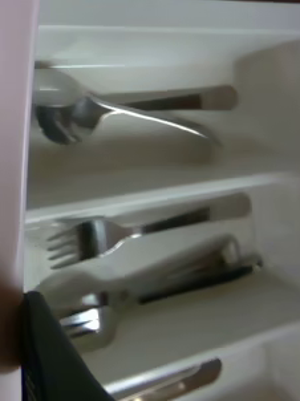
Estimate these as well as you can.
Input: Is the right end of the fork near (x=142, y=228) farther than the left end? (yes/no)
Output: yes
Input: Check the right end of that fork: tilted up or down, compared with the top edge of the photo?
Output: up
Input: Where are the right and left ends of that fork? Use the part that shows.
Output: (x=250, y=203) and (x=46, y=250)
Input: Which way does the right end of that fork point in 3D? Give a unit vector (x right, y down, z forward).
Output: x=0.75, y=-0.17, z=0.63
